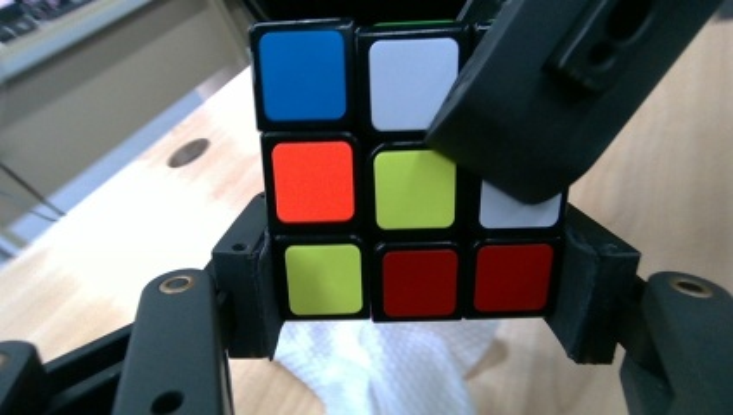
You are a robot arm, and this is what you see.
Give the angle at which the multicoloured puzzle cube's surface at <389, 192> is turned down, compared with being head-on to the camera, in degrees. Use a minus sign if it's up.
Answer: 13
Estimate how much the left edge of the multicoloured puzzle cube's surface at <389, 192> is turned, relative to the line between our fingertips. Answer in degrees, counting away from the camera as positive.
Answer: 2
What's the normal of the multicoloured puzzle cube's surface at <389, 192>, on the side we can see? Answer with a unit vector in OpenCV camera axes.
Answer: [-0.03, 0.26, -0.96]
